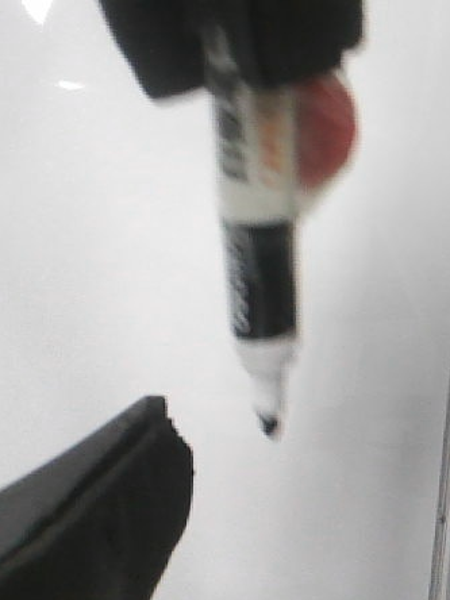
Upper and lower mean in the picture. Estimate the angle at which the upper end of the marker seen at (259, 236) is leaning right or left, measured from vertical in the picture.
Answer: left by 3°
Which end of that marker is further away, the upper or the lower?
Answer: the lower end
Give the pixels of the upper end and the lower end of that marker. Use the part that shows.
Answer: (246, 26) and (270, 434)
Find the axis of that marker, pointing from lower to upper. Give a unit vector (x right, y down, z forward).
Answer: [-0.08, -0.89, -0.45]
